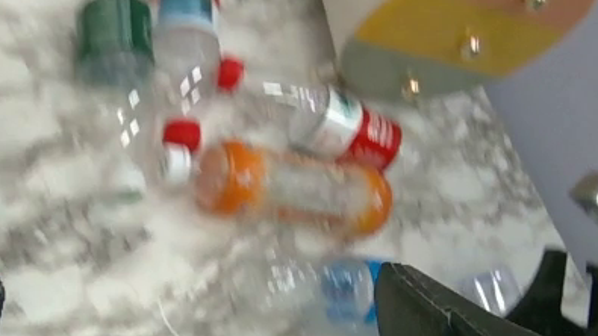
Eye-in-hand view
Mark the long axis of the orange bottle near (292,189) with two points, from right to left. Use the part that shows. (391,208) and (196,172)
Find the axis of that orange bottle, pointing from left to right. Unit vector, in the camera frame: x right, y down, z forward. [0.81, 0.17, 0.56]
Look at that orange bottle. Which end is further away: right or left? right
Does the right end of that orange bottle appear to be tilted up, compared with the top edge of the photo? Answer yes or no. no
